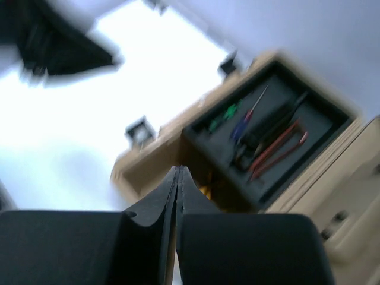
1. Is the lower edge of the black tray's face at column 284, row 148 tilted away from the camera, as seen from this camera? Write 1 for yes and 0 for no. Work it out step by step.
Normal (right, down, forward): (0.03, -0.39, -0.92)
Result: 0
